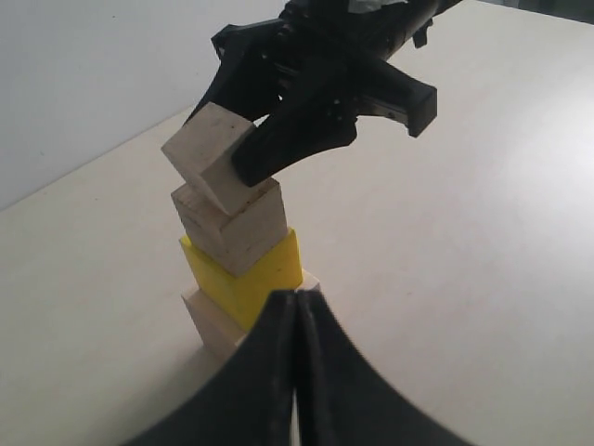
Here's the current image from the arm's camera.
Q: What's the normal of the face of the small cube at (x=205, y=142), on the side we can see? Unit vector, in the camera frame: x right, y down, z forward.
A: x=-0.40, y=-0.45, z=-0.80
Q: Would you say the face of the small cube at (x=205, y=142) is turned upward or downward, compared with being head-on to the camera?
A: up
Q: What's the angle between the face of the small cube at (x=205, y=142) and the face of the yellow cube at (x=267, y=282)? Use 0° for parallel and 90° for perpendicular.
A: 87°
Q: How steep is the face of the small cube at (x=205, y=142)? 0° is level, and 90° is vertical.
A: 22°
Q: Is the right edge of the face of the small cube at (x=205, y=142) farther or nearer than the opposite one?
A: nearer
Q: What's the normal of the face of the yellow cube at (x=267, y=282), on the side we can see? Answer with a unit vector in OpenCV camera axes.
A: x=0.68, y=0.49, z=-0.55
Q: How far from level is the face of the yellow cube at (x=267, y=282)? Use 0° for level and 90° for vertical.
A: 89°
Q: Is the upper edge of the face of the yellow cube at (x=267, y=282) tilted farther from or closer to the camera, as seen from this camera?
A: closer
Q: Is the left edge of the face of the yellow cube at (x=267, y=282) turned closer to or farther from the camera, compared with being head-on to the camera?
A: closer
